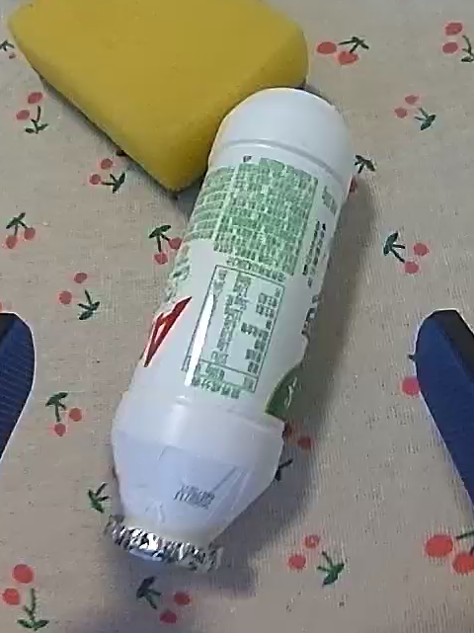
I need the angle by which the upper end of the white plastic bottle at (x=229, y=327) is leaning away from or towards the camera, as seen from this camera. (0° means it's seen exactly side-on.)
away by 15°

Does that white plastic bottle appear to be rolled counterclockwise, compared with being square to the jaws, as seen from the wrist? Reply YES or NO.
NO

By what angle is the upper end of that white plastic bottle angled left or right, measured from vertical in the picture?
right by 16°

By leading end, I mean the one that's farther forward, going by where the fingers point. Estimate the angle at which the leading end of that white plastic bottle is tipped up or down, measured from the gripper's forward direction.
up by 46°

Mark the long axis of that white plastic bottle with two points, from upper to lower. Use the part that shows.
(x=297, y=87) and (x=158, y=563)

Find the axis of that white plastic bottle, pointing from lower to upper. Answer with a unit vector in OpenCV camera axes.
x=0.27, y=-0.93, z=0.24

